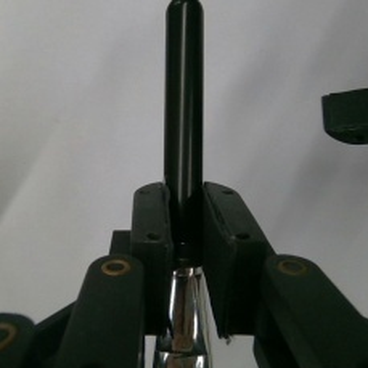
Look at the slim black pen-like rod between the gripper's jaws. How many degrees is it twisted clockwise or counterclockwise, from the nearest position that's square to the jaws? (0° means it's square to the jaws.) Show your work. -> Ends: upper (185, 0); lower (184, 241)
Axis, lower to upper (right, down, forward): (0.00, -1.00, 0.00)
Fingers: (-0.10, -0.28, 0.96)
Result: 0 degrees
